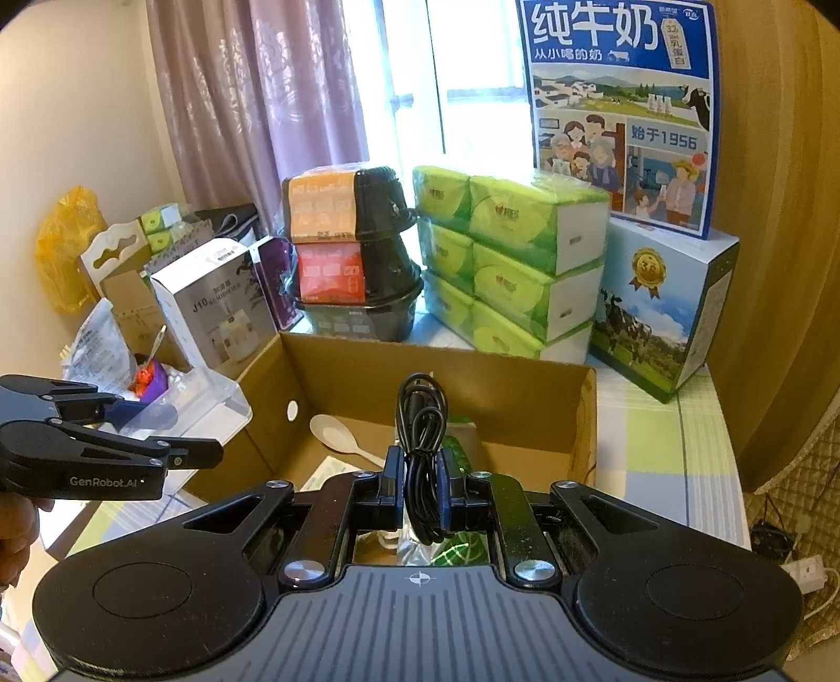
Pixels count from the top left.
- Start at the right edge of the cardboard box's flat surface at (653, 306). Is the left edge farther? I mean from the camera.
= yes
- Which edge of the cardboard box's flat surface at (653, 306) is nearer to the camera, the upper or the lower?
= the upper edge
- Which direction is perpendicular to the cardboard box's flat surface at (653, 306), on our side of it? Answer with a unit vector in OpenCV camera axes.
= (-0.84, 0.40, -0.37)
